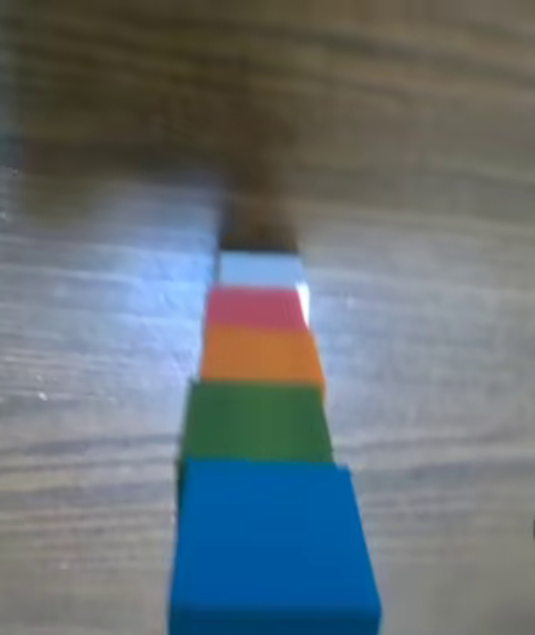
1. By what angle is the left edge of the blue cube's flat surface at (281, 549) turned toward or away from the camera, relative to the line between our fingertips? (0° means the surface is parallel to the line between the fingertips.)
1 degree away from the camera.
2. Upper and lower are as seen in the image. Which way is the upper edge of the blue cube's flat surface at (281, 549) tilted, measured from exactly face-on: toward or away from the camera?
Away from the camera.
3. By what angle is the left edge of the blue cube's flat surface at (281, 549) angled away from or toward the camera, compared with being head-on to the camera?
3 degrees toward the camera.
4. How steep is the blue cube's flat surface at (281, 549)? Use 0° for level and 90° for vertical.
83 degrees.
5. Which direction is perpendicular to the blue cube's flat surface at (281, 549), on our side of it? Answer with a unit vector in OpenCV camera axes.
[0.02, -0.86, -0.51]
